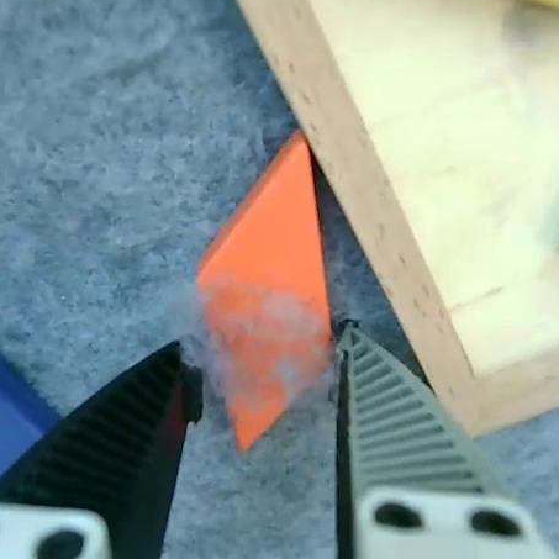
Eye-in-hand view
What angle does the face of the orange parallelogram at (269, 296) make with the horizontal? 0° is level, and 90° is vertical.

2°

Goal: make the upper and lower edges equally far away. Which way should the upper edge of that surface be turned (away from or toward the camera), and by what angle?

Turn it 30° away from the camera

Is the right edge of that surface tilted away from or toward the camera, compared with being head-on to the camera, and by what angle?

4° away

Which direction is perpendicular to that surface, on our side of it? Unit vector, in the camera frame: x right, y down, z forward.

[0.08, 0.48, -0.88]

